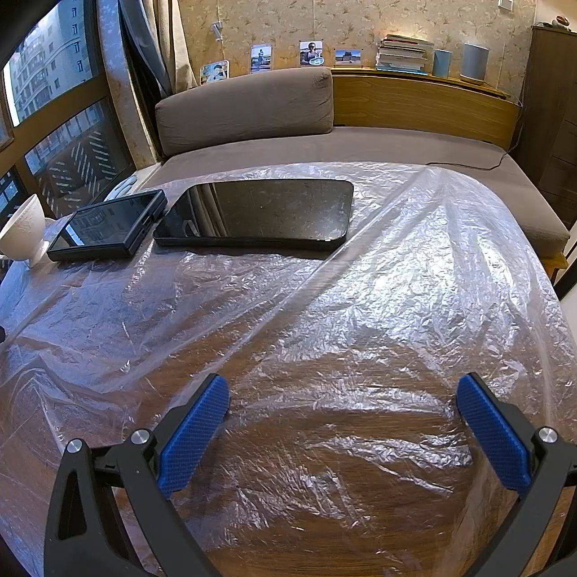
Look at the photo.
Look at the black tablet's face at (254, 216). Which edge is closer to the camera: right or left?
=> Right
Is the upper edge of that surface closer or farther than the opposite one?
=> Farther
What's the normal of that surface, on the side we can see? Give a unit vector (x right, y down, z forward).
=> (-0.16, -0.60, -0.78)
